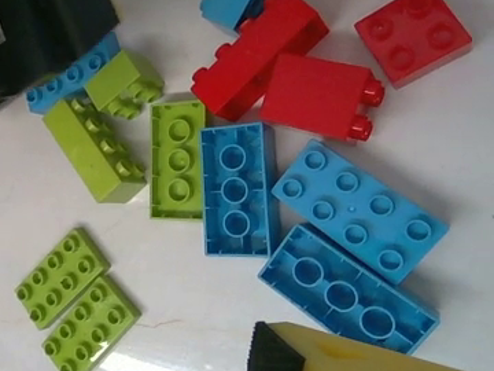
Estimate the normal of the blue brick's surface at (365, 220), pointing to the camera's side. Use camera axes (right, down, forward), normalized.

(-0.27, -0.03, -0.96)

